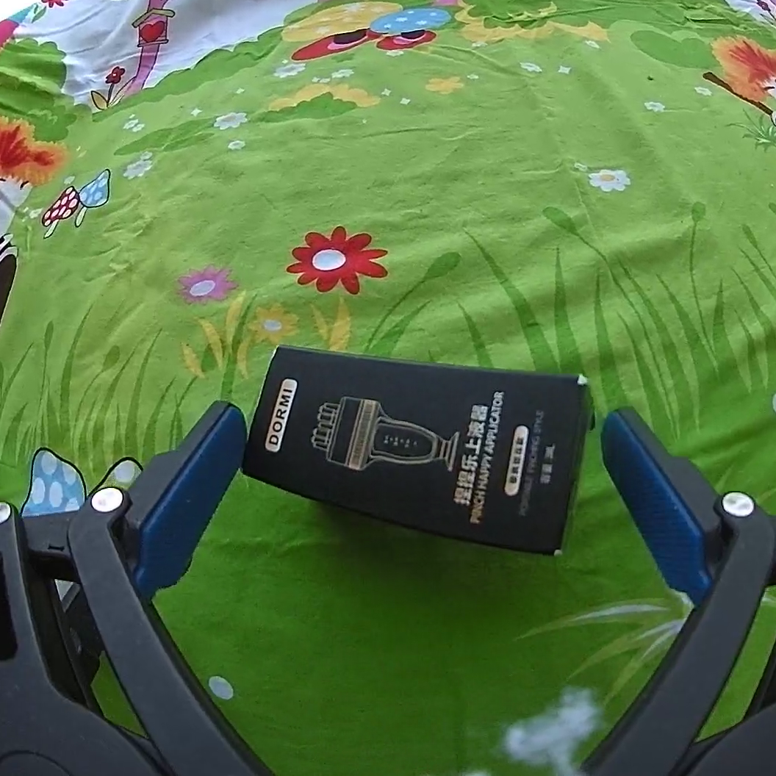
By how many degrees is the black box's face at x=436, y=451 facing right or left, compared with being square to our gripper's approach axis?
Left by 14°.
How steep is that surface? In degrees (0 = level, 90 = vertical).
7°.
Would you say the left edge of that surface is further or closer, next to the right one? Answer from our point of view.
Further.
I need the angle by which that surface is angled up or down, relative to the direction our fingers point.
Up by 44°.
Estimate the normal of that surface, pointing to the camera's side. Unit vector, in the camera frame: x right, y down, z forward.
x=-0.25, y=-0.26, z=-0.93
